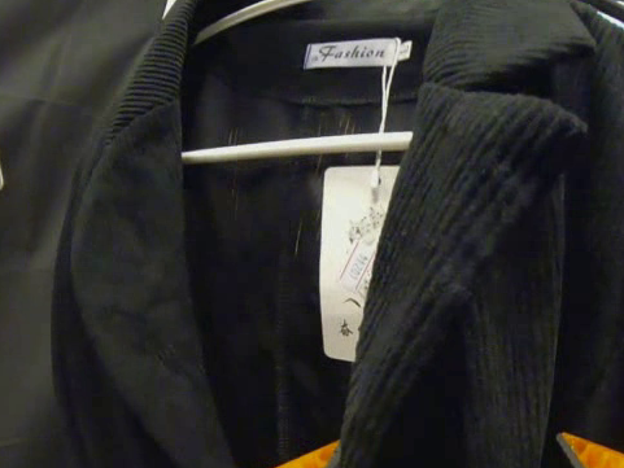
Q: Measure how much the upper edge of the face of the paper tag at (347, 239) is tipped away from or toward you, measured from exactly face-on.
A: Toward by 5 degrees
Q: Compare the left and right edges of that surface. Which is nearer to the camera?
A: Right
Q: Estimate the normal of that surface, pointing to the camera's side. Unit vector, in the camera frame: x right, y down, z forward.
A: x=-0.60, y=0.06, z=-0.80
